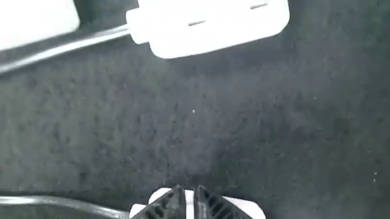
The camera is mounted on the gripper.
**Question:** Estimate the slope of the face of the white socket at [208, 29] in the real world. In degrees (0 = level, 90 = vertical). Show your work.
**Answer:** Normal (right, down, forward): (-0.12, 0.15, -0.98)
Up: (-0.09, 0.12, -0.99)
Result: 2 degrees

